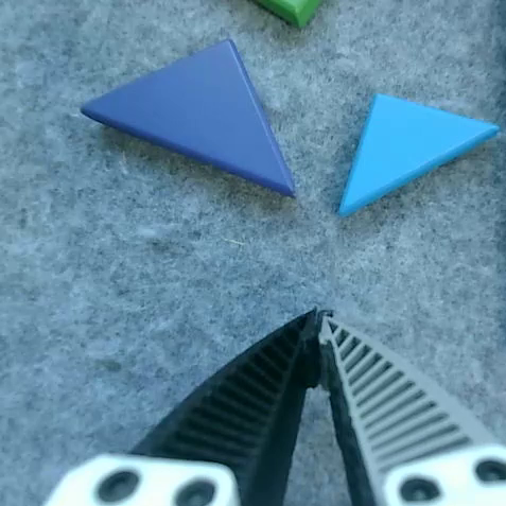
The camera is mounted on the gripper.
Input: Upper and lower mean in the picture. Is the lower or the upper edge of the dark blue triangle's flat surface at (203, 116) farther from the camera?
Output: the upper edge
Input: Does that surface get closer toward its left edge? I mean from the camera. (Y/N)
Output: N
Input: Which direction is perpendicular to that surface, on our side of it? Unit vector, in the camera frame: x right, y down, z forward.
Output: (-0.22, -0.11, -0.97)
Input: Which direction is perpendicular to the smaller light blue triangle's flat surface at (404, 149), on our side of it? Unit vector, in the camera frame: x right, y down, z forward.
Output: (-0.24, -0.04, -0.97)
